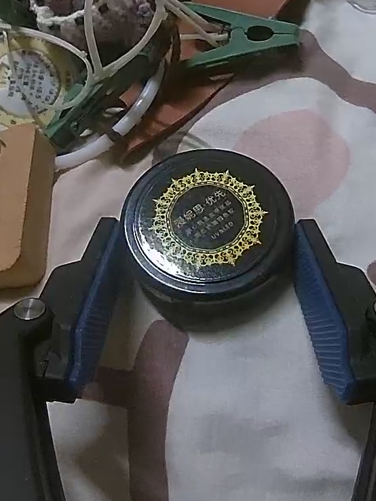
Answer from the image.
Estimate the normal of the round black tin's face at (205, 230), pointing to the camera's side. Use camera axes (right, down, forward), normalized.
x=-0.12, y=-0.37, z=-0.92
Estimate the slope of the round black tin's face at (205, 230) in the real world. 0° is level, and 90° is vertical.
8 degrees
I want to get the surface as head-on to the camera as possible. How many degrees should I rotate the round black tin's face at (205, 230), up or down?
Turn it down by 25 degrees
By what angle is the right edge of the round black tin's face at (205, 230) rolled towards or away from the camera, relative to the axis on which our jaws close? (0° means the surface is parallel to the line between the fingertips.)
Towards the camera by 5 degrees
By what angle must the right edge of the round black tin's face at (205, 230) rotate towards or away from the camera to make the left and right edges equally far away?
Turn it away from the camera by 5 degrees
